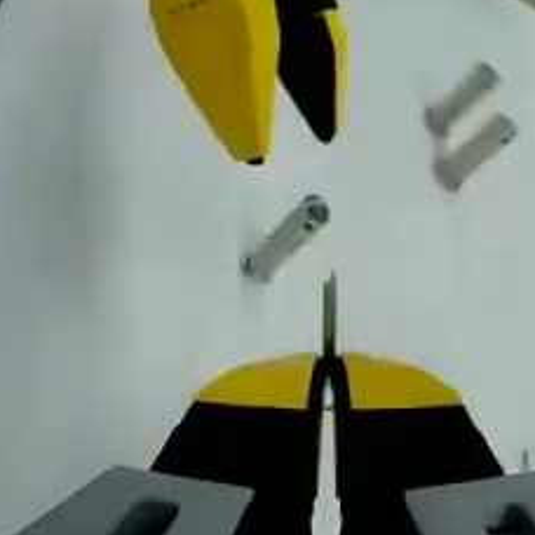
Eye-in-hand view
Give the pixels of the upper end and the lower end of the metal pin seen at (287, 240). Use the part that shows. (324, 202) and (249, 277)
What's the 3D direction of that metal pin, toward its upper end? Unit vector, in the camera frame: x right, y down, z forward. [0.38, -0.38, -0.84]
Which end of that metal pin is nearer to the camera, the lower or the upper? The upper end
